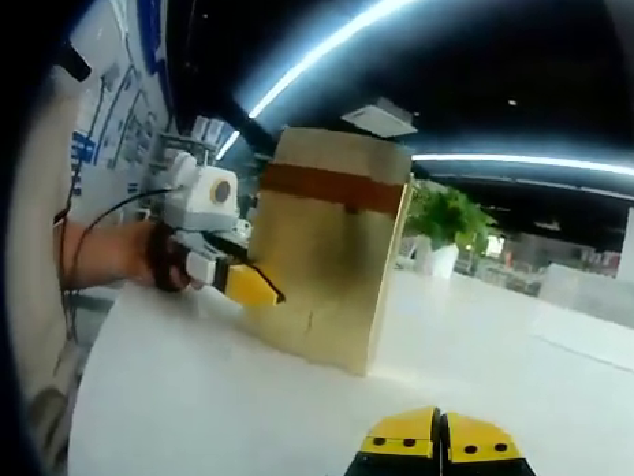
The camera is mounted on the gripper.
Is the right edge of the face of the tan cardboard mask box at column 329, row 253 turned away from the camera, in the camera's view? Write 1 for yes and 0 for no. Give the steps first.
Normal (right, down, forward): [-0.40, 0.00, -0.92]
Result: 0
